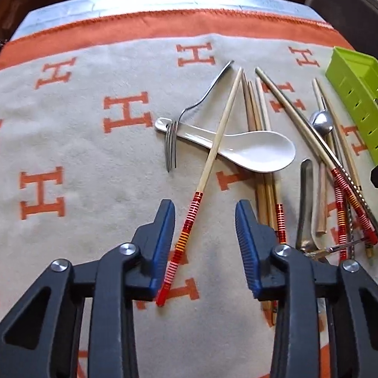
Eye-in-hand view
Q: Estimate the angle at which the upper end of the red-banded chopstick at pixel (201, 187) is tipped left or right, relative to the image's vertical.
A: Right by 19 degrees
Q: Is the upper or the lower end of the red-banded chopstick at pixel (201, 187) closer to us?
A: Lower
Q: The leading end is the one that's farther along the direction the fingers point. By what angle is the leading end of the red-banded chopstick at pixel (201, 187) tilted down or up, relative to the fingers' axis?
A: Up by 42 degrees
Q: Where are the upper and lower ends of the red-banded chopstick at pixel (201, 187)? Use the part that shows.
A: (241, 67) and (158, 306)
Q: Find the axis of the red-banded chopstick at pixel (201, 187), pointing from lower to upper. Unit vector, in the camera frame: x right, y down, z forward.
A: [0.32, -0.87, 0.36]
